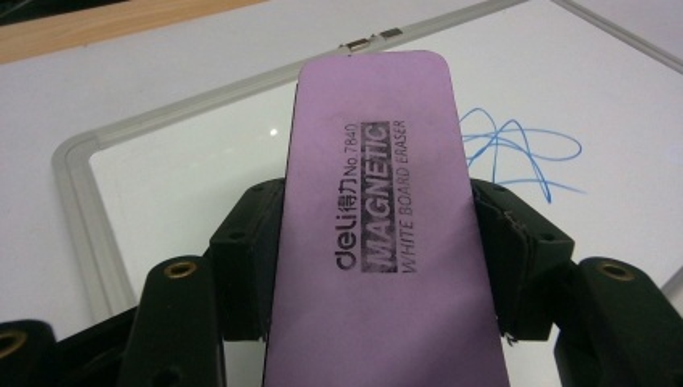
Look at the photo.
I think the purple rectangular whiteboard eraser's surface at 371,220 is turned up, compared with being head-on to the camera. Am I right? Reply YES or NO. YES
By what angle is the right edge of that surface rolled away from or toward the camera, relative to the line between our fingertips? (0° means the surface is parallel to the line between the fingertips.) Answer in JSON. {"direction": "toward", "degrees": 2}
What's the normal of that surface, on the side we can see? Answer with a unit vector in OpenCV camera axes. [-0.04, -0.43, -0.90]
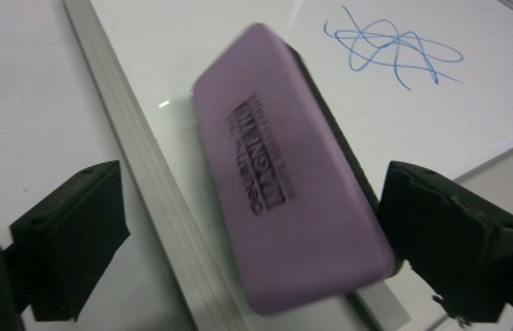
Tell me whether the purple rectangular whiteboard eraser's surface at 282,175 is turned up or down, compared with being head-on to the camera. Up
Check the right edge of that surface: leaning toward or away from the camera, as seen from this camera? Toward
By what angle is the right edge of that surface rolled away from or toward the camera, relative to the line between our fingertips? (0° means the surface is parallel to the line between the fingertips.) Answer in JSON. {"direction": "toward", "degrees": 43}
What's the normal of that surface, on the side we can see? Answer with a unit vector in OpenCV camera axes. [-0.61, -0.18, -0.77]
